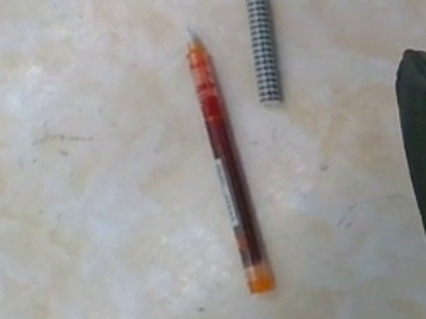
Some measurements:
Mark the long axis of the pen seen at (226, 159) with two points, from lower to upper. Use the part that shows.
(262, 292) and (192, 37)
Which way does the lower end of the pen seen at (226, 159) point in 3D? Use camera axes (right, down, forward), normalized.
(0.26, 0.95, -0.16)
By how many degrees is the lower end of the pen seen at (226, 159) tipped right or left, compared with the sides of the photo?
15 deg right.
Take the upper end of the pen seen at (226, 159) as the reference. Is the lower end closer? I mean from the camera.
Yes.
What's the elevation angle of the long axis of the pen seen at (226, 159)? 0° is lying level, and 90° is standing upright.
1 deg.
